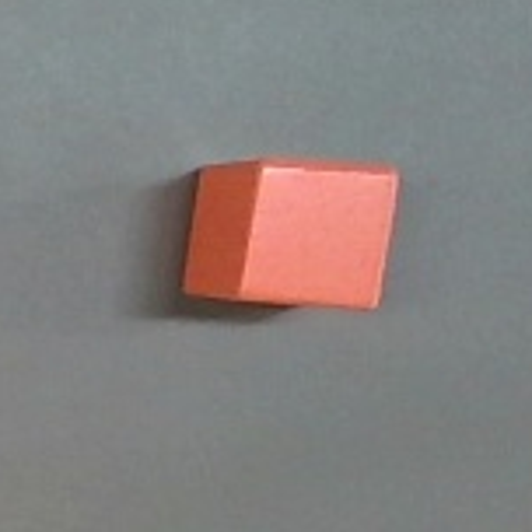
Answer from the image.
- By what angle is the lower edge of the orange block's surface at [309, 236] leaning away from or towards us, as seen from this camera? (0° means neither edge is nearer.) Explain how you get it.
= Normal (right, down, forward): x=0.44, y=-0.01, z=-0.90
Result: 2° towards
